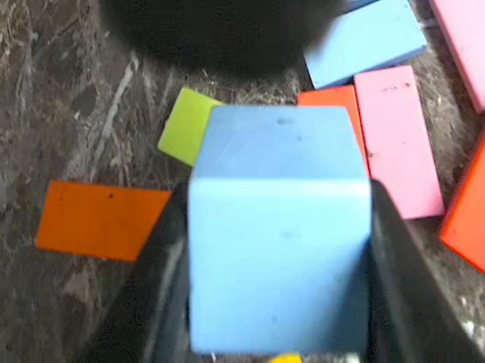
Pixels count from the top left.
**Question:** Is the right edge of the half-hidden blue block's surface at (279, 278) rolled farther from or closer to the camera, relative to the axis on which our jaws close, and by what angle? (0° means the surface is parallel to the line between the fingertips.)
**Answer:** 1 degree farther from the camera

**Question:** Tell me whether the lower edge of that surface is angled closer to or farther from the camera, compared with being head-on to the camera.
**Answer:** Farther from the camera

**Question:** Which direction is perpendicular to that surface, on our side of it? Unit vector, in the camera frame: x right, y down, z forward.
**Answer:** (-0.04, 0.51, -0.86)

